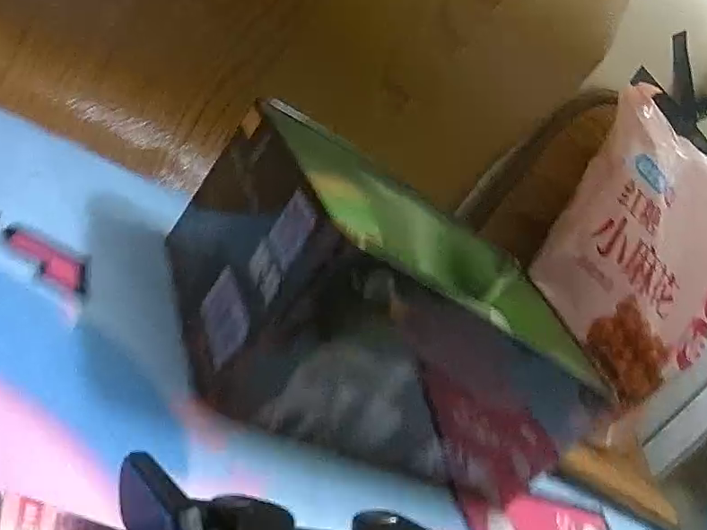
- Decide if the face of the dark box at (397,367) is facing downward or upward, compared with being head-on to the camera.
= downward
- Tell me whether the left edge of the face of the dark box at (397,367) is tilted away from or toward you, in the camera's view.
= toward me
